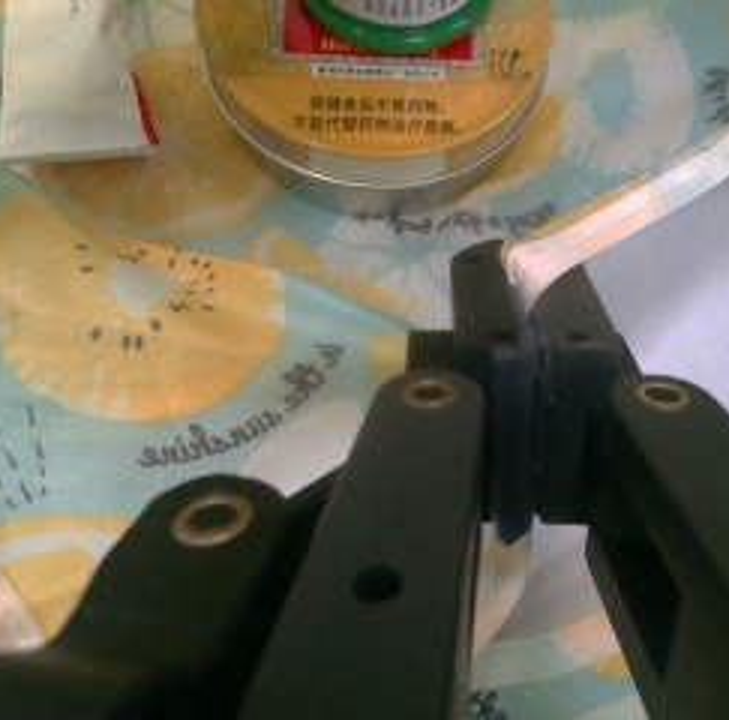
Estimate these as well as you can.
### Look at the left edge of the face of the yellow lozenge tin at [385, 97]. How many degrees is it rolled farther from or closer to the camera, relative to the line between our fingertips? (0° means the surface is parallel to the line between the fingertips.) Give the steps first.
Normal (right, down, forward): x=-0.03, y=-0.22, z=-0.98
Line between the fingertips: x=0.99, y=0.00, z=-0.15
Result: closer by 7°

